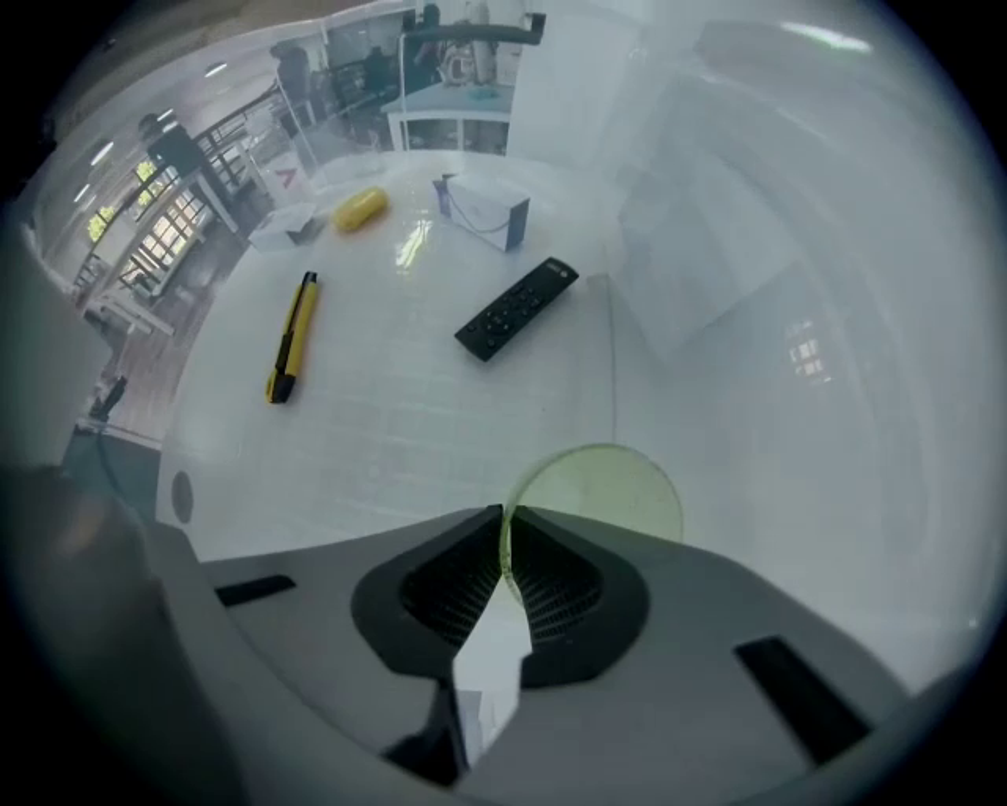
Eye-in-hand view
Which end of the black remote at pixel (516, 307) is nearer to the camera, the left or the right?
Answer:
the left end
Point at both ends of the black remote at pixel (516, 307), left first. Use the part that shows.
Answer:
(467, 350) and (569, 263)
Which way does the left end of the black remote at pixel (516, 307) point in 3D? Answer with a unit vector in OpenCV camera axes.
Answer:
(-0.68, 0.71, -0.19)
